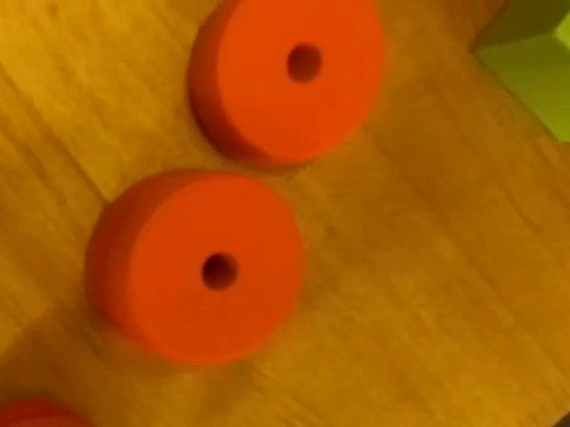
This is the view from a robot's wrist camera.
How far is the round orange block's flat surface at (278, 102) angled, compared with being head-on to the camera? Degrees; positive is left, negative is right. -32
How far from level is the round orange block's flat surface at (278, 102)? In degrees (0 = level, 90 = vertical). 2°
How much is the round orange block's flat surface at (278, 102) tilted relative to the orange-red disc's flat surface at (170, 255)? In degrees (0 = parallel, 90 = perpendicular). 0°
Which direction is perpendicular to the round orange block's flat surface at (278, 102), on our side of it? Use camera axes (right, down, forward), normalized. [0.54, 0.02, -0.84]
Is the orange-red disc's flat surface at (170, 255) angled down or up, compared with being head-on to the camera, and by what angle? down by 4°
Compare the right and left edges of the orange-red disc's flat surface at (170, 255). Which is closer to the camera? the left edge
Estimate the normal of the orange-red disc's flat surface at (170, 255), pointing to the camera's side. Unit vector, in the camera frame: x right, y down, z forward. [0.53, 0.02, -0.85]
